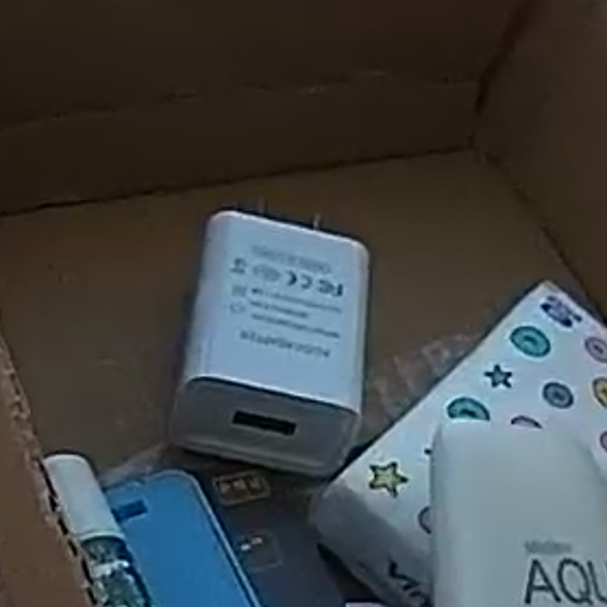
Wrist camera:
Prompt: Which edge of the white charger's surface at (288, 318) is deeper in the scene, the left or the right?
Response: right

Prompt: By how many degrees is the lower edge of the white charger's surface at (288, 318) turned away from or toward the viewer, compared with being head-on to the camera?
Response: 42° toward

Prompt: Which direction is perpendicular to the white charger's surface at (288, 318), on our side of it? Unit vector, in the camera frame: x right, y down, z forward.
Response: [0.27, -0.65, -0.71]

